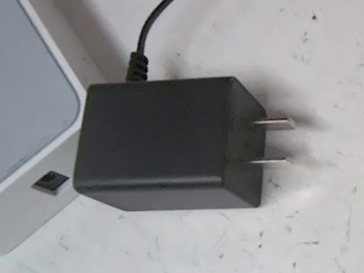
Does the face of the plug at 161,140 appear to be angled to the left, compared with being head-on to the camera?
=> Yes
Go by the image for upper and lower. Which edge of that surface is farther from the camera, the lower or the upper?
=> Upper
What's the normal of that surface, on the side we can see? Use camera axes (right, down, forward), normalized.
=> x=-0.52, y=-0.35, z=-0.78
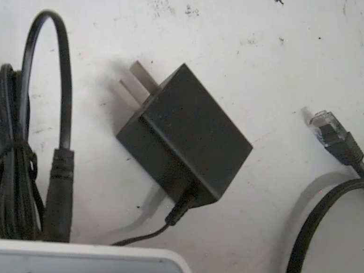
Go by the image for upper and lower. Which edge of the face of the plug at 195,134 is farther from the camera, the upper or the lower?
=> Upper
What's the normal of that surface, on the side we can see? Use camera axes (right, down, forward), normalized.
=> x=0.64, y=-0.33, z=-0.70
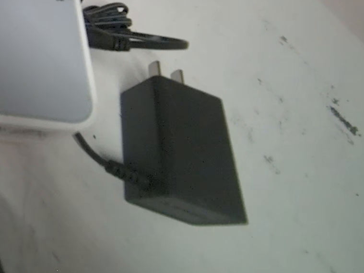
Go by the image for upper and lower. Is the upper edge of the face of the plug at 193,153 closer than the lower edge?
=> No
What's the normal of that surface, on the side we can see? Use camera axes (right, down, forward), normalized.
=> x=0.71, y=-0.26, z=-0.65
